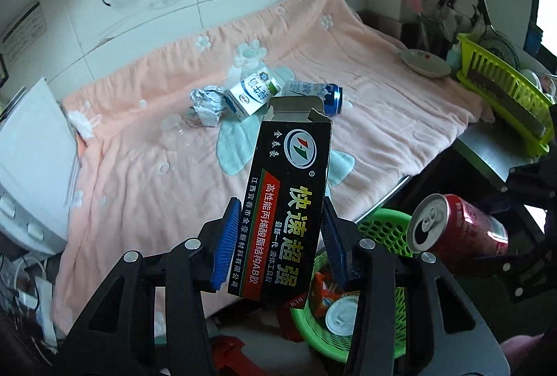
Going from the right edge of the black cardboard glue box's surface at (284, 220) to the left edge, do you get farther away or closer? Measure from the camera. farther away
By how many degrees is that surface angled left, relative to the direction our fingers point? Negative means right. 13
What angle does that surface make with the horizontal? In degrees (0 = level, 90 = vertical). 23°
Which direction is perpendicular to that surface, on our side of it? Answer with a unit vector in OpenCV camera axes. x=-0.18, y=-0.18, z=-0.97
